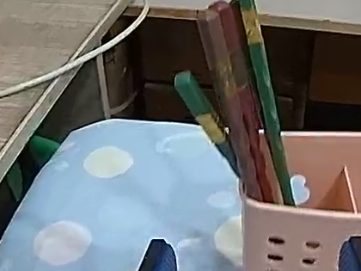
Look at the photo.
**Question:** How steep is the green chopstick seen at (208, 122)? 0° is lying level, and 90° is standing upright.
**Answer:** 67°

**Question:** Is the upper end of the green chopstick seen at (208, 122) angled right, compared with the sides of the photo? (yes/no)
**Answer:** no

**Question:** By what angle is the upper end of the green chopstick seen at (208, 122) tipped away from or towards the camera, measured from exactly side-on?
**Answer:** 42° towards

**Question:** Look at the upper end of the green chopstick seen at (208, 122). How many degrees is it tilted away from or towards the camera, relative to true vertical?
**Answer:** 8° towards

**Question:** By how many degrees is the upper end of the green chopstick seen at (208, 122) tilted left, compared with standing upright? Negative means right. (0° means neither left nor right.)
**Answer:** 22

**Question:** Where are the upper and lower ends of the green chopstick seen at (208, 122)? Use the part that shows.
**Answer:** (178, 73) and (239, 171)

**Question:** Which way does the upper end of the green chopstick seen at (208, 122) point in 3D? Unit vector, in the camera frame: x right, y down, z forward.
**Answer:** [-0.43, -0.62, -0.65]

